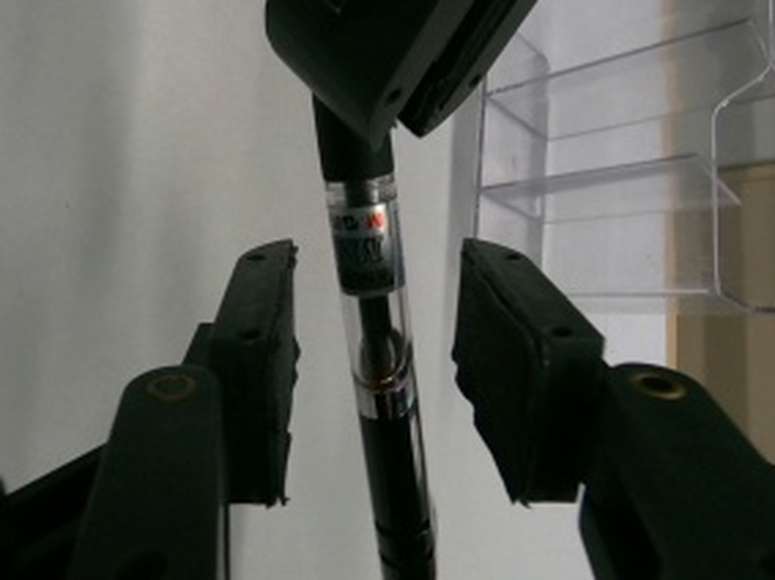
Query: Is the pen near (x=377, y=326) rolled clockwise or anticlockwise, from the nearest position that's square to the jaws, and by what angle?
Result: Anticlockwise by 9°
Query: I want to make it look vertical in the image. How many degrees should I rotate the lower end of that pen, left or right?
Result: Turn it left by 8°
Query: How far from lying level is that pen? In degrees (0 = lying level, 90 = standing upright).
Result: 8°
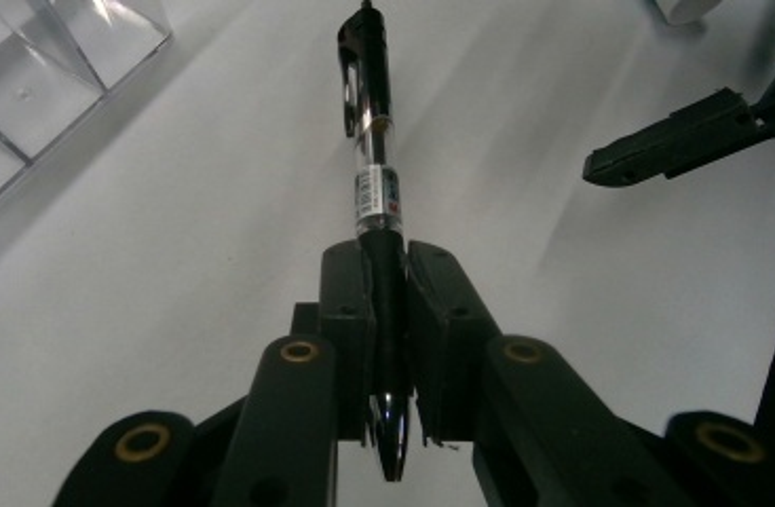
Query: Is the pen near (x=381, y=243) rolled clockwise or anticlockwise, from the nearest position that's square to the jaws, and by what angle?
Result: Anticlockwise by 3°
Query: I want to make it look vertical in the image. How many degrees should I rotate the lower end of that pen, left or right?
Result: Turn it left by 4°
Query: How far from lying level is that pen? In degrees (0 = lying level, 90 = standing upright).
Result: 4°
